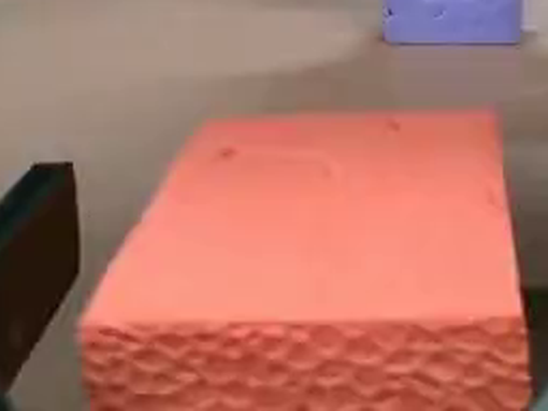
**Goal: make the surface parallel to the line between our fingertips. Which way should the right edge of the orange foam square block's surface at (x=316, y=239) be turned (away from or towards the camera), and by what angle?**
turn it 4° away from the camera

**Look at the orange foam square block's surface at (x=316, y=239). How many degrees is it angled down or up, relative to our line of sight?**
57° up

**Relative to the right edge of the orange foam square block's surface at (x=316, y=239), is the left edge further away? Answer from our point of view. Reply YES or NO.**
YES

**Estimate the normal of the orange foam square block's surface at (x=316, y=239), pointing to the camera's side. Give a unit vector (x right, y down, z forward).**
[-0.11, -0.85, -0.51]

